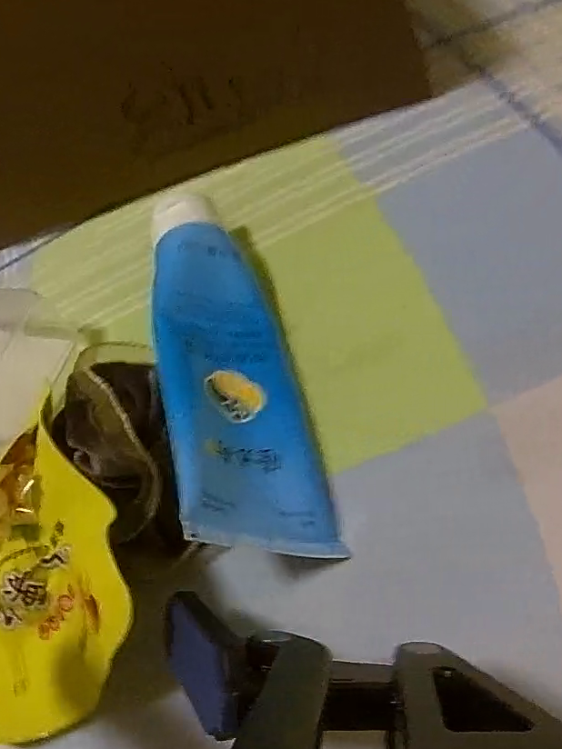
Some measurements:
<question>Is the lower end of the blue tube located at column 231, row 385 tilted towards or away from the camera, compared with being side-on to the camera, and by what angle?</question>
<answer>Towards the camera by 41 degrees.</answer>
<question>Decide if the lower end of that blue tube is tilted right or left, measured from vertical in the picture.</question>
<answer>Right.</answer>
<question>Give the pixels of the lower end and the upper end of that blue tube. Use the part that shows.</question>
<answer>column 273, row 577 and column 179, row 197</answer>
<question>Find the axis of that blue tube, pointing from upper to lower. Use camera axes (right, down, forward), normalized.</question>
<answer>[0.23, 0.76, -0.60]</answer>
